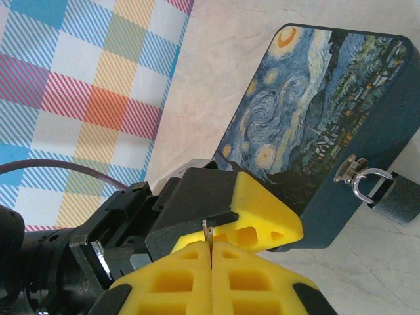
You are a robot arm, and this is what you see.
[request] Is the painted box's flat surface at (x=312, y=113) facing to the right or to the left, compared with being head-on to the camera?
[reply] To the left
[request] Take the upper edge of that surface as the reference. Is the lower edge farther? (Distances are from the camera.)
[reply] No
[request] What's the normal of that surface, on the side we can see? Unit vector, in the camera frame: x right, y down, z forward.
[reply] [-0.79, -0.20, -0.57]
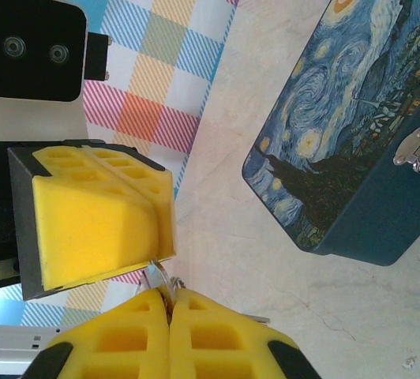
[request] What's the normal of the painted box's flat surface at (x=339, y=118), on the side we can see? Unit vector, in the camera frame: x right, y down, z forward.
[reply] [-0.87, -0.24, -0.44]
